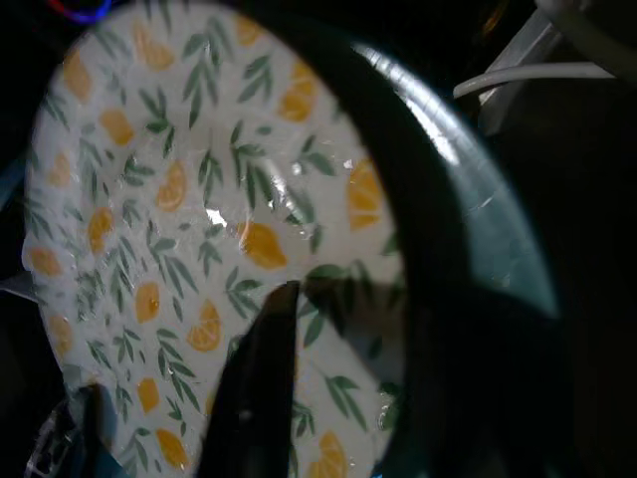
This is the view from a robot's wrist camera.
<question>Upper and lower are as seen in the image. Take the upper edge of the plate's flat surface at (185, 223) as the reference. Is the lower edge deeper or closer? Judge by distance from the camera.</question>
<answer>deeper</answer>
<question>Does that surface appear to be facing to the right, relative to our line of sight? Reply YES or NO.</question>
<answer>NO</answer>
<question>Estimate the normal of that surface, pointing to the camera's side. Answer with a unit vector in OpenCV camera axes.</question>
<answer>x=-0.50, y=0.17, z=-0.85</answer>
